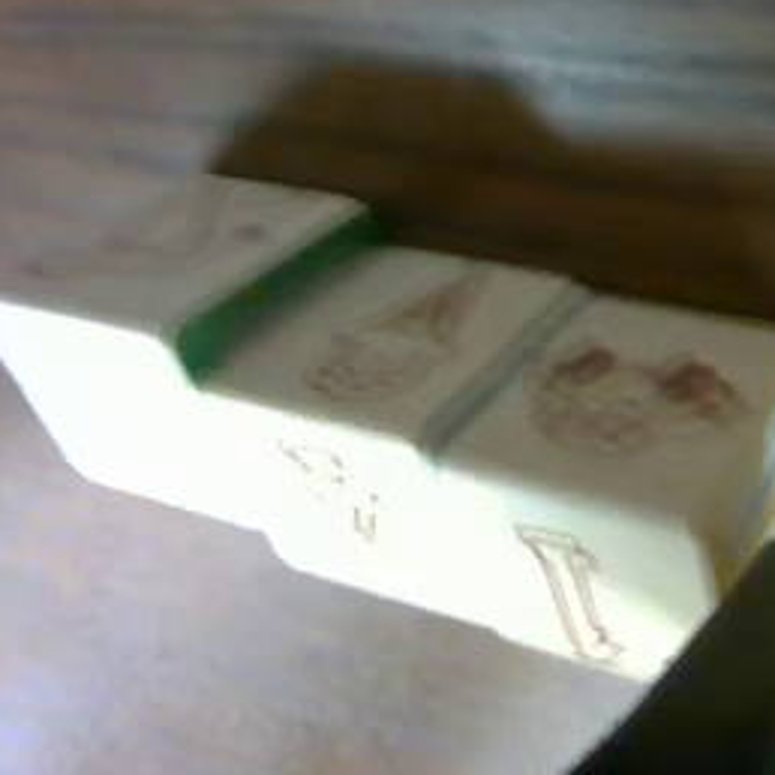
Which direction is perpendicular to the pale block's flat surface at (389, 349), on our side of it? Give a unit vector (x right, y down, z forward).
x=-0.28, y=-0.74, z=-0.61
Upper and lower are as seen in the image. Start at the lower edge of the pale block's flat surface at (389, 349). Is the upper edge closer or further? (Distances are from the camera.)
further
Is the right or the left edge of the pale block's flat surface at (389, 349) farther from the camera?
the left edge
